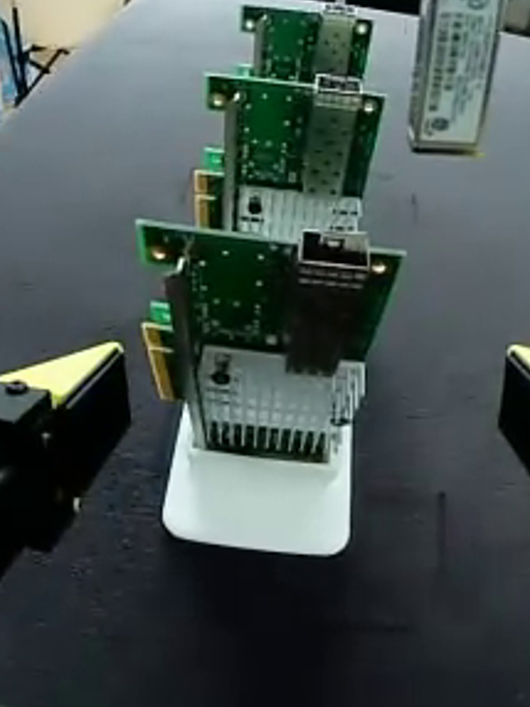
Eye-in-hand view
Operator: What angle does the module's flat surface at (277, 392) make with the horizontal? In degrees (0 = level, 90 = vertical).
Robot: 87°
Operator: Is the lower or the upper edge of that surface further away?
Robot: Lower
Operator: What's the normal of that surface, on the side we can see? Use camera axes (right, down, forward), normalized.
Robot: (-0.11, 0.81, -0.58)
